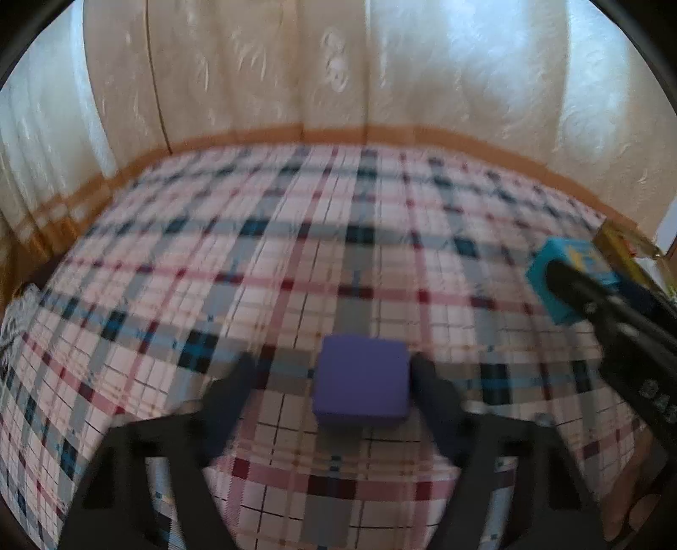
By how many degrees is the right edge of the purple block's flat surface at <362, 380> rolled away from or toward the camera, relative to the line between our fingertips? 3 deg toward
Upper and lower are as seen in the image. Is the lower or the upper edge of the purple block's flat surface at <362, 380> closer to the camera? Lower
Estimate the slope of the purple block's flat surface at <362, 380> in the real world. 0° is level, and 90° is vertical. 2 deg
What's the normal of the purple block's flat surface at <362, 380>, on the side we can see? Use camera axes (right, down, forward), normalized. [-0.01, -0.66, -0.75]
